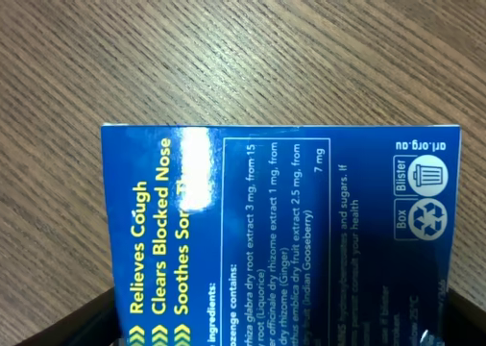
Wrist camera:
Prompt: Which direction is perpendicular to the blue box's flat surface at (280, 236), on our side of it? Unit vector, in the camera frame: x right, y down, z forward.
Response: x=-0.13, y=0.00, z=-0.99

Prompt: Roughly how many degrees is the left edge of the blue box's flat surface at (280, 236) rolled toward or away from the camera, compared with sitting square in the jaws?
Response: 0 deg

